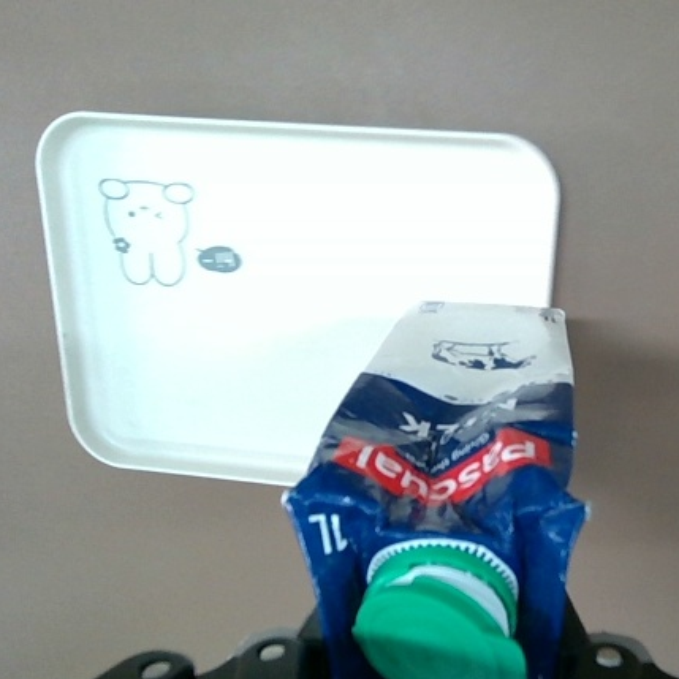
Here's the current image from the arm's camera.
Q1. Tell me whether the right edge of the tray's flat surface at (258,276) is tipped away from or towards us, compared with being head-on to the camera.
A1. Towards.

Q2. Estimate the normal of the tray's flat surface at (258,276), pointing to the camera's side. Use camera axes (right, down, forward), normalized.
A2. [-0.34, 0.19, -0.92]

